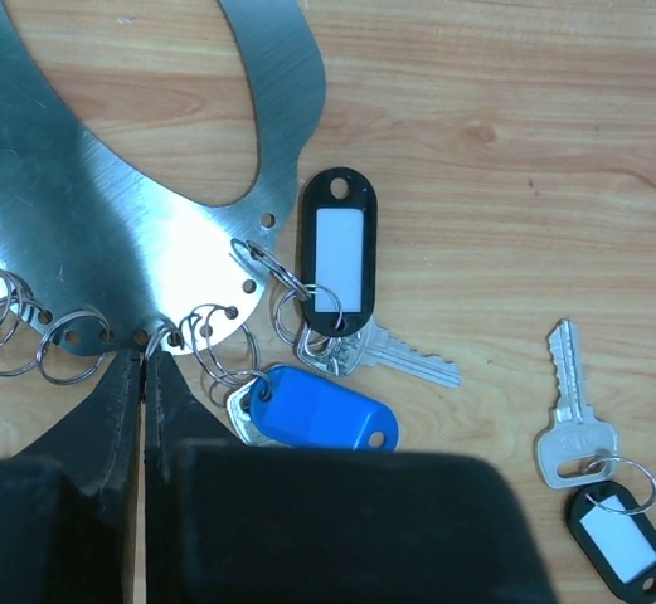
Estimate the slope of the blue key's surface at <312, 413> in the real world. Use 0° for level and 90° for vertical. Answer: 4°.
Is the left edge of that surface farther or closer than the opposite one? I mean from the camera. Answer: Closer.
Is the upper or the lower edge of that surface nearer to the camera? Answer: Upper.
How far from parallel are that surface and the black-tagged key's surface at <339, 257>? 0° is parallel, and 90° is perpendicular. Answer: 0°.
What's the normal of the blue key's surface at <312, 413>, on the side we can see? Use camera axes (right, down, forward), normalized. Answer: x=0.32, y=0.07, z=-0.94
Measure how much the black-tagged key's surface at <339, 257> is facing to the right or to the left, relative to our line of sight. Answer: Right by 20°.
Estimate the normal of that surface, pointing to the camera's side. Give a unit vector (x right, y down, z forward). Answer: x=0.32, y=0.07, z=-0.94
